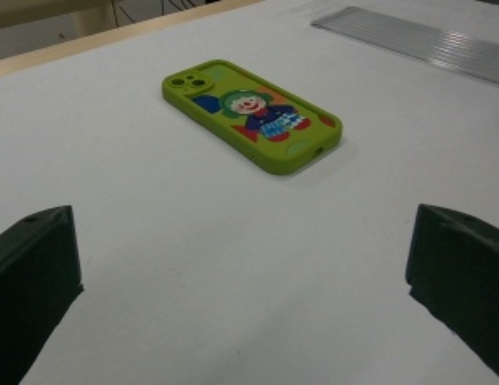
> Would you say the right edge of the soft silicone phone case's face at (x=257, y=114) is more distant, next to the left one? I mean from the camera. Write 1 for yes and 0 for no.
1
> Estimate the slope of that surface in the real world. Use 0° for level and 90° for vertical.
0 degrees
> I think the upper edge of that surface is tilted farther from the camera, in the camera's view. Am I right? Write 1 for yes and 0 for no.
1
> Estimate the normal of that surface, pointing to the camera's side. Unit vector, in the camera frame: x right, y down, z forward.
x=0.07, y=-0.70, z=-0.71
